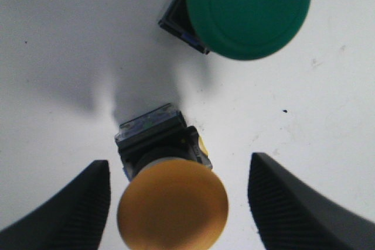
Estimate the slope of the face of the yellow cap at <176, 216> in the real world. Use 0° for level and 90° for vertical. 8 degrees.
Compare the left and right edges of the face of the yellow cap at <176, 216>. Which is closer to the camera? The left edge.
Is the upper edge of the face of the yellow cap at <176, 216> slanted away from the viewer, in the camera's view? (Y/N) N
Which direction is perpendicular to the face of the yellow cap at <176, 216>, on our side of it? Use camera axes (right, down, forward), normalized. (0.16, 0.20, -0.97)
